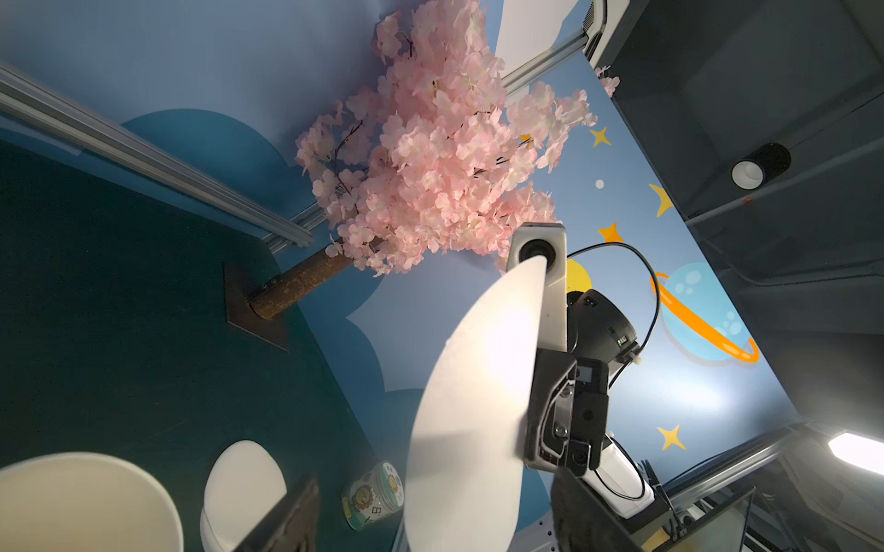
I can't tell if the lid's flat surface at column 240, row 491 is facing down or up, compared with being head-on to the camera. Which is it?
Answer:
up
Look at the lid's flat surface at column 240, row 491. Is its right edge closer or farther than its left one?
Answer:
farther
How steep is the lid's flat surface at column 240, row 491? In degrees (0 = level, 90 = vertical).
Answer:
1 degree
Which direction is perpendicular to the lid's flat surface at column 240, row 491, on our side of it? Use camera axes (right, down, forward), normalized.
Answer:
(0.88, -0.47, -0.03)
